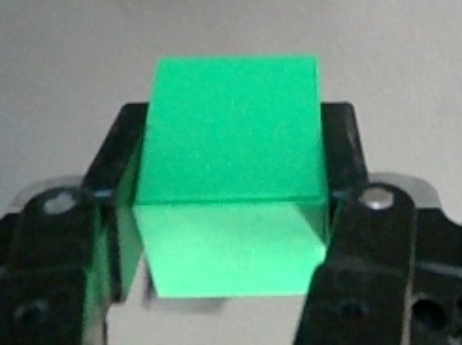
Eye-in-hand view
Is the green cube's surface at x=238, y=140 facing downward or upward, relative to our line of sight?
Up.

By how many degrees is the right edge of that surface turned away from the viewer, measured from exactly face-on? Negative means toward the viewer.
-3

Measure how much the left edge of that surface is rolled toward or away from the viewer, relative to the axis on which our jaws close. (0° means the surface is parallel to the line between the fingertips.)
Toward by 1 degree.

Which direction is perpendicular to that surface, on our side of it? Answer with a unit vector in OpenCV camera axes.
[-0.06, -0.57, -0.82]

